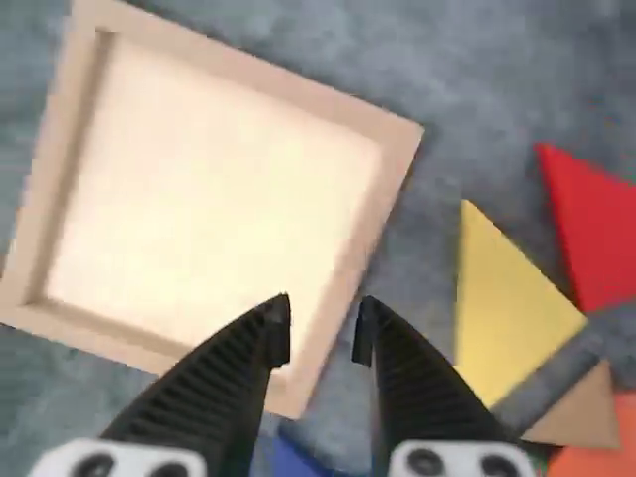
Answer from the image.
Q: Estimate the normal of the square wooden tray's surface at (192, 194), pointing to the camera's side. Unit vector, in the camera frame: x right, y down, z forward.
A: [-0.01, 0.19, -0.98]
